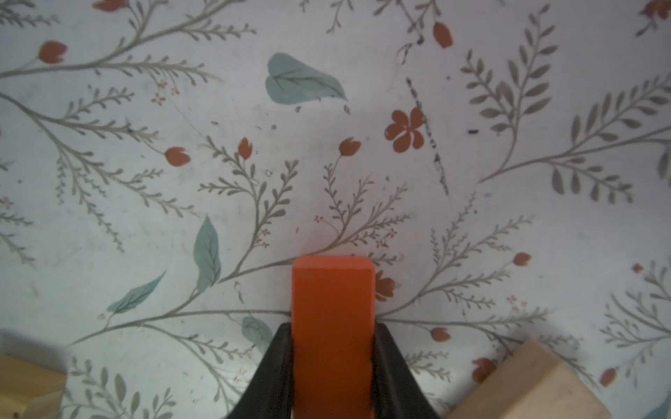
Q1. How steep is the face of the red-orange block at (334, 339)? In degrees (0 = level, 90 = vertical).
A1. 0°

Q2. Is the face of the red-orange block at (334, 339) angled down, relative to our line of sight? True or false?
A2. True

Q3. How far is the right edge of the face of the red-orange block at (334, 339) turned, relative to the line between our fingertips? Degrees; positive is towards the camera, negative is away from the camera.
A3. 1

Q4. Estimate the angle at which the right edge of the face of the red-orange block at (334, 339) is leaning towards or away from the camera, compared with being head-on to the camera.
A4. 0°

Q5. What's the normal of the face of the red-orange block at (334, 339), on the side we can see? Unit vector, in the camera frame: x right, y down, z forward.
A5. (0.01, 0.08, -1.00)

